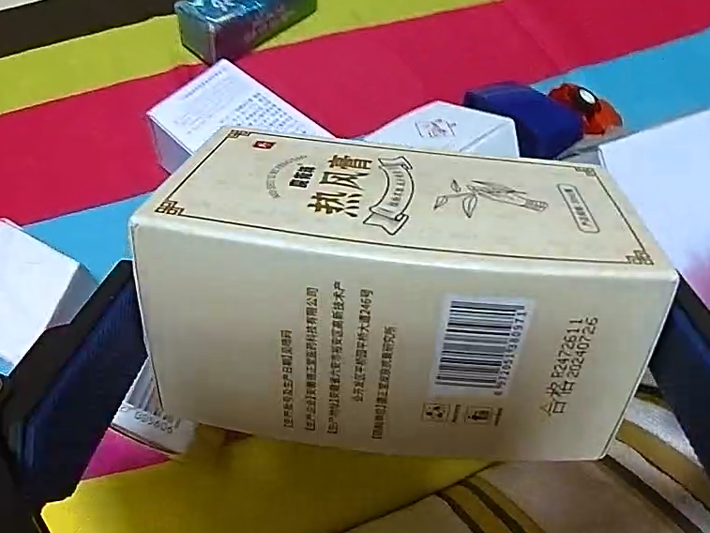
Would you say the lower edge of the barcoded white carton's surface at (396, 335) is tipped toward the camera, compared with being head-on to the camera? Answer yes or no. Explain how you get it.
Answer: Normal (right, down, forward): [-0.11, 0.48, -0.87]
Result: No.
